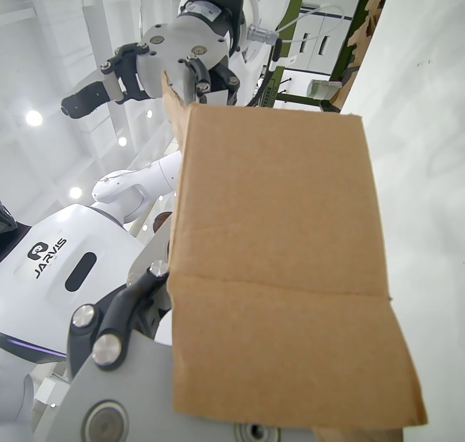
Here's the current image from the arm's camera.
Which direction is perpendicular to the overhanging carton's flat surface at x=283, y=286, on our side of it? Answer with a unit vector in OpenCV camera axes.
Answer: x=0.14, y=-0.45, z=-0.88
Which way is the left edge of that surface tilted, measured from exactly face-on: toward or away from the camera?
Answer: Toward.
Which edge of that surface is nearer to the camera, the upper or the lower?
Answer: Lower.
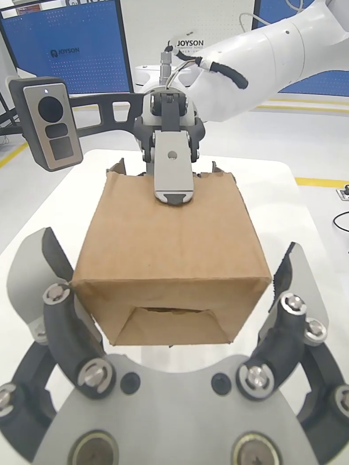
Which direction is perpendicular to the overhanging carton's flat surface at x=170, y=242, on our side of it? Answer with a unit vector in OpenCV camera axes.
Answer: x=-0.01, y=-0.66, z=-0.75
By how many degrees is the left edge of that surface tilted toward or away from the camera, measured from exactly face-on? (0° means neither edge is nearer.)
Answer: 1° away.
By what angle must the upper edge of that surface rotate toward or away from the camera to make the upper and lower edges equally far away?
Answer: Turn it 38° toward the camera.
